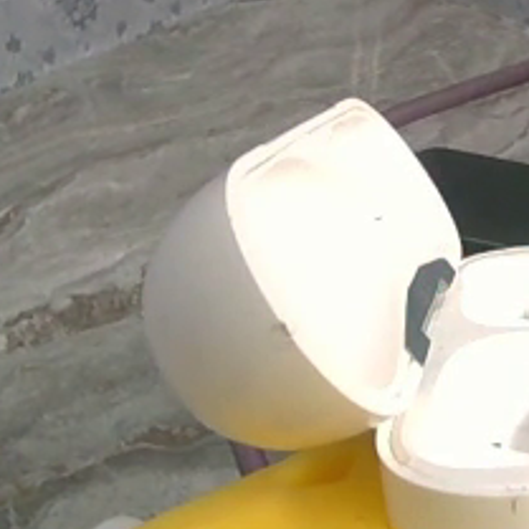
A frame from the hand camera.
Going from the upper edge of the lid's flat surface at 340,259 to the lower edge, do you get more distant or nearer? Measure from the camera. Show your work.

Normal (right, down, forward): x=0.76, y=-0.48, z=-0.43
Result: Nearer.

